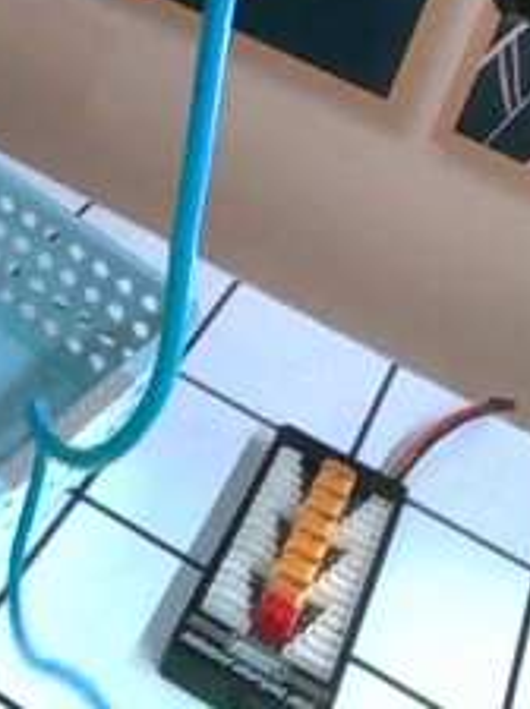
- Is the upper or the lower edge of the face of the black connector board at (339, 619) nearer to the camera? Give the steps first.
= Normal (right, down, forward): x=0.30, y=-0.73, z=-0.62
Result: the lower edge
